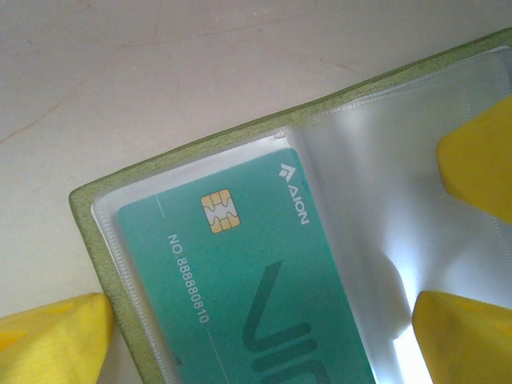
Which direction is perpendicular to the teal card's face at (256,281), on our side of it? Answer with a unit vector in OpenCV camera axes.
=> (0.10, 0.01, -1.00)
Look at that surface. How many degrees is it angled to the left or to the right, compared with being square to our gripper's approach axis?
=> 7 degrees right
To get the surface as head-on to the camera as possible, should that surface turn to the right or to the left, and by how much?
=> turn it 6 degrees left
